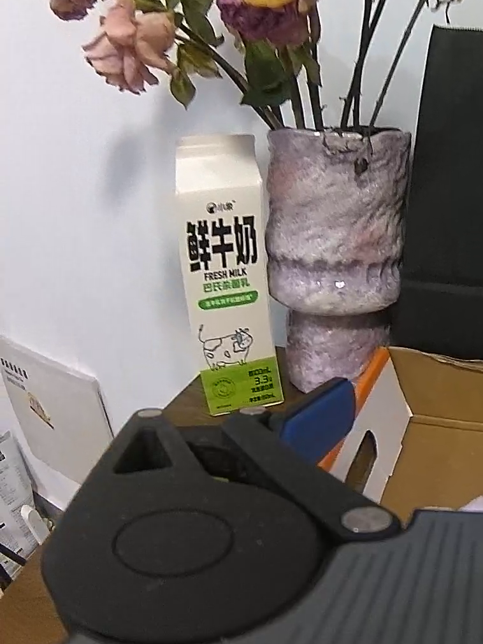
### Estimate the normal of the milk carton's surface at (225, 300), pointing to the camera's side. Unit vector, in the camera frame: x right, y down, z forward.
[0.13, 0.38, -0.92]

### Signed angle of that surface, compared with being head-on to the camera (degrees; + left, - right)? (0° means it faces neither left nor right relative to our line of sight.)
-6

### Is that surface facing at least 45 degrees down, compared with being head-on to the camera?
No

